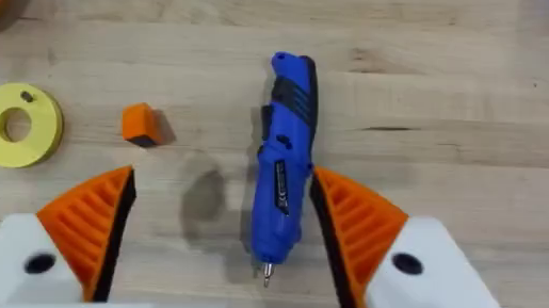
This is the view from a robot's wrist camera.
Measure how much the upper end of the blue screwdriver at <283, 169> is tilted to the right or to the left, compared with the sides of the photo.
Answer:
9 deg right
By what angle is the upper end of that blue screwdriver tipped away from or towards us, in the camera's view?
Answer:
5 deg away
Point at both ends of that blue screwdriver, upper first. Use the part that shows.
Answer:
<301, 54> and <265, 286>
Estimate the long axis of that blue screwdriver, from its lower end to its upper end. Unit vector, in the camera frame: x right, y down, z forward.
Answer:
(0.15, -0.98, 0.12)
